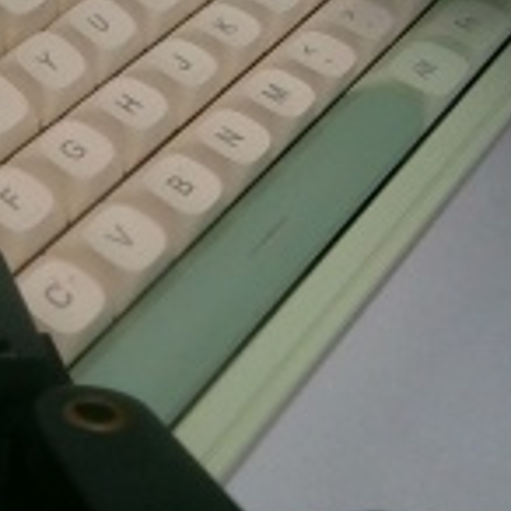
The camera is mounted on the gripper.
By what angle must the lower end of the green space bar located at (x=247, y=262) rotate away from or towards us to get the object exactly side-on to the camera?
turn it 46 deg away from us
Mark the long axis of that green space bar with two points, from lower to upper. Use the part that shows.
(x=111, y=412) and (x=406, y=87)
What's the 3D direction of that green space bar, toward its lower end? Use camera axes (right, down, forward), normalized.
[-0.46, 0.57, -0.68]
